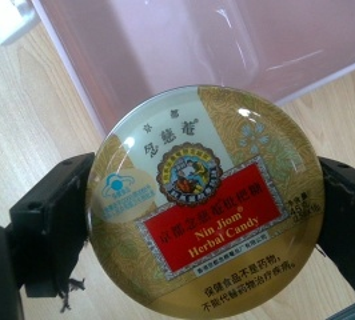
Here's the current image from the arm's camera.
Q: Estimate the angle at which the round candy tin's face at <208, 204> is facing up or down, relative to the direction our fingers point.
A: 10° up.
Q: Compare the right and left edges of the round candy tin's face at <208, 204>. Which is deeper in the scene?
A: Right.
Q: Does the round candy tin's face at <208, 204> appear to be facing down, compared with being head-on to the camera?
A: Yes.
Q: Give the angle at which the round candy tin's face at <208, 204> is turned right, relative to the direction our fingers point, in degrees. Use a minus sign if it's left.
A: 2
